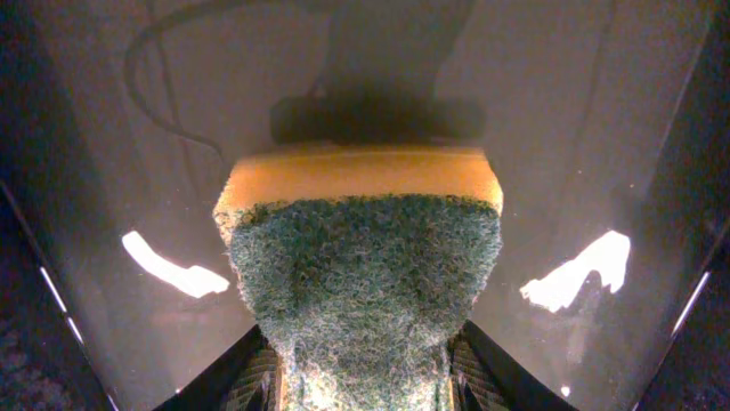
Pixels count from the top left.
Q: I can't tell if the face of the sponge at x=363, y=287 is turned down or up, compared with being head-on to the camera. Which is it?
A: Down
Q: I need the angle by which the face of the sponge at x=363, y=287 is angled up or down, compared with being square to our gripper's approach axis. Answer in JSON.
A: {"direction": "none", "degrees": 0}
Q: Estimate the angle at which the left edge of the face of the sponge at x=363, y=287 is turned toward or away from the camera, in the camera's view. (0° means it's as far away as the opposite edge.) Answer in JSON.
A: {"direction": "toward", "degrees": 1}
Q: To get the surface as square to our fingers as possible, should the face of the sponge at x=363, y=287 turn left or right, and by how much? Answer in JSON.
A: {"turn": "left", "degrees": 1}
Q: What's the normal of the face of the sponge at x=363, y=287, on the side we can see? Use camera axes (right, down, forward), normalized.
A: [0.02, 0.44, -0.90]
